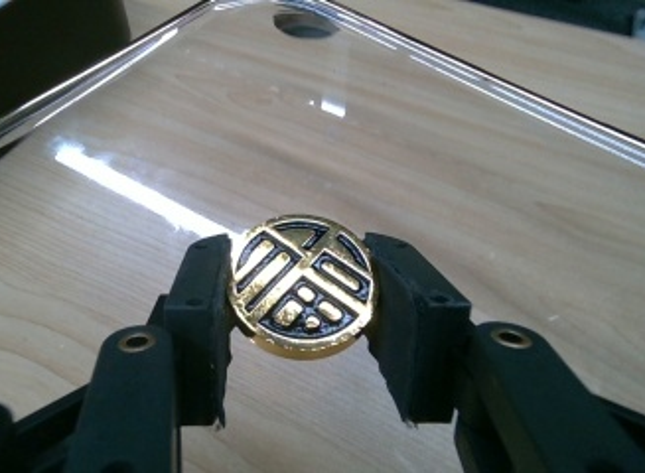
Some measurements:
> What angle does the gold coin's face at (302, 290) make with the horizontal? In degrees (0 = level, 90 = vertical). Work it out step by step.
Normal (right, down, forward): x=0.07, y=-0.53, z=-0.84
Up: x=0.13, y=-0.57, z=-0.81
Result: 4°
